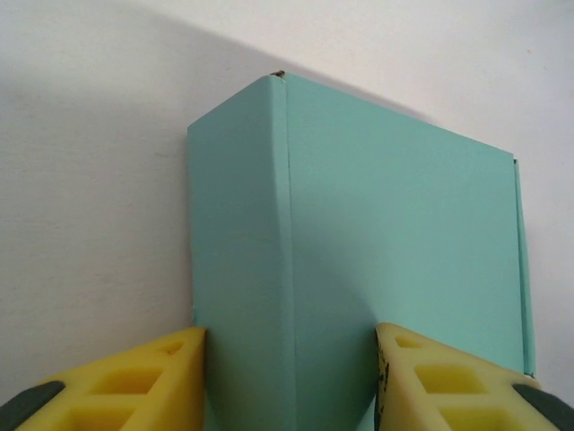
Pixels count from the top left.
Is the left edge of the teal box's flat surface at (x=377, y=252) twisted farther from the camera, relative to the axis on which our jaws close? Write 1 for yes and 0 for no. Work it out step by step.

Normal (right, down, forward): [0.63, -0.09, -0.77]
Line between the fingertips: [1.00, 0.00, -0.01]
Result: 0

